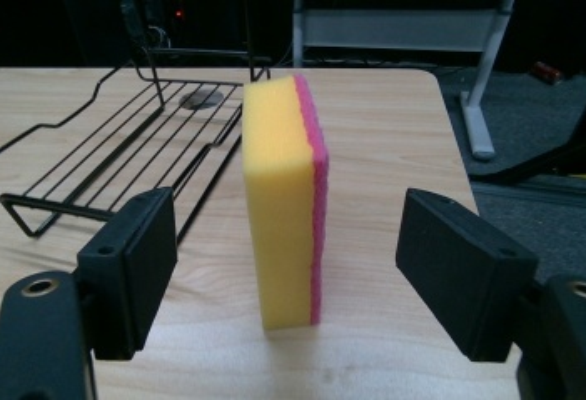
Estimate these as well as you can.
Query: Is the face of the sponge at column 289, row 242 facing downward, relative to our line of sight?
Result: yes
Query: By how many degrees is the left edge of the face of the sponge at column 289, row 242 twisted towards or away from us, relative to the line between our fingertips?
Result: 1 degree towards
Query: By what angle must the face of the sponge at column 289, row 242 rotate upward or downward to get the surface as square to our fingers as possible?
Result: turn it 25 degrees up
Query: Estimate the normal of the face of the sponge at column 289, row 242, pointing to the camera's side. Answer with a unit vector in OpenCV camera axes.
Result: (0.09, 0.68, -0.72)
